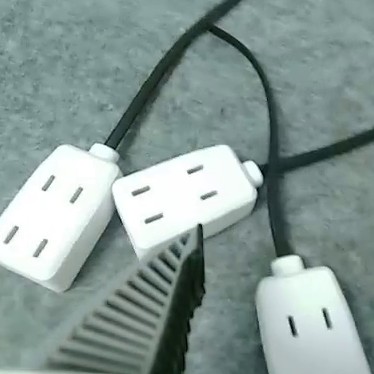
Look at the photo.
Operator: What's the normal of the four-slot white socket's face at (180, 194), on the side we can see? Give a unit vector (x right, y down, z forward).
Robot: [0.02, -0.43, -0.90]
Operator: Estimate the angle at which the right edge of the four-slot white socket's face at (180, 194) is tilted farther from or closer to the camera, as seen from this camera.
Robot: 1° farther
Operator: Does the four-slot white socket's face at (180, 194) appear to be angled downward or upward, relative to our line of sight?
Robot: Up
